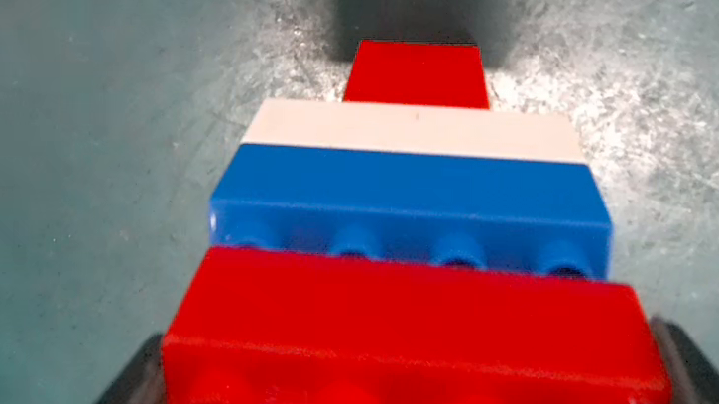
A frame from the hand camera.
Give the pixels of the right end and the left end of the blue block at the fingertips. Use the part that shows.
(611, 222) and (212, 195)
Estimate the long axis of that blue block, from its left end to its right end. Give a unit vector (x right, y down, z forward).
(0.99, 0.07, -0.07)
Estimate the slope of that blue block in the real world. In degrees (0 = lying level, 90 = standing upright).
1°
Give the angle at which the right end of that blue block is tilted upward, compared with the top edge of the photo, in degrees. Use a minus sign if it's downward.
-4
